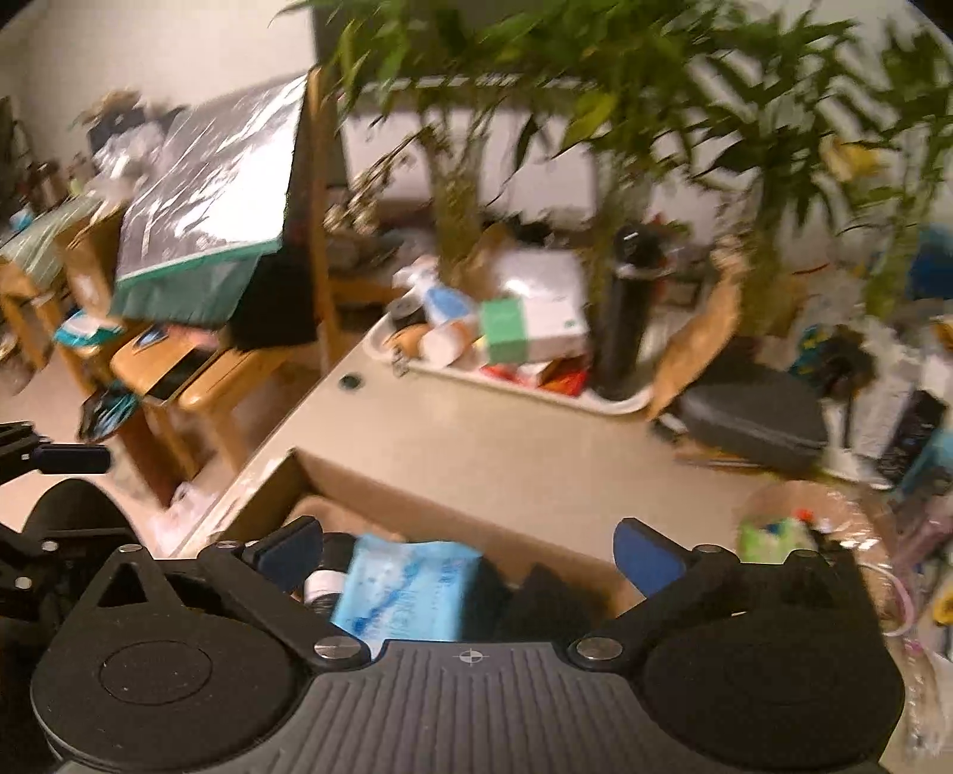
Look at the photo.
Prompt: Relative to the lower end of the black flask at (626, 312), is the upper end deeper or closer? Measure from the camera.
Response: closer

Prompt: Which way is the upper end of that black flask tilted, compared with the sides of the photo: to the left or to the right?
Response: right

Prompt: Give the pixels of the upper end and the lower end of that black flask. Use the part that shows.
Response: (643, 225) and (605, 399)

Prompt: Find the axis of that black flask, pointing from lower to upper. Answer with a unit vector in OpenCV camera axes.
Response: (-0.02, -0.73, -0.68)

